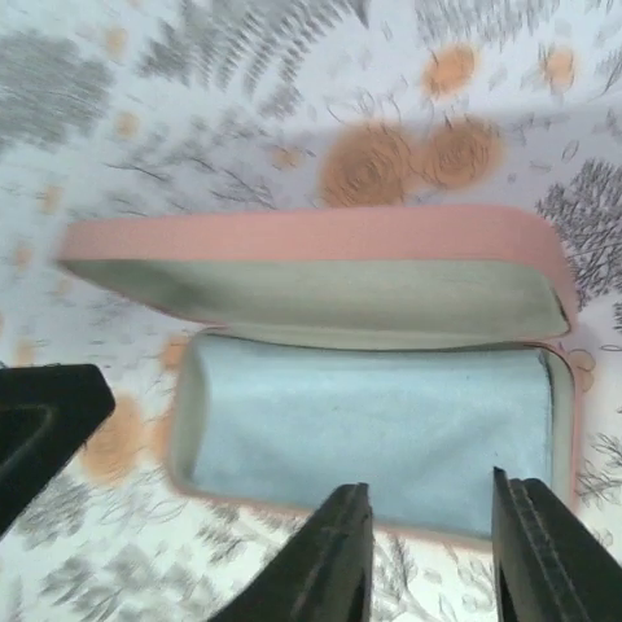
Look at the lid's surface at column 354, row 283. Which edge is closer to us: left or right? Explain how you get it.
Normal (right, down, forward): x=-0.18, y=0.96, z=-0.23
Result: The right edge.
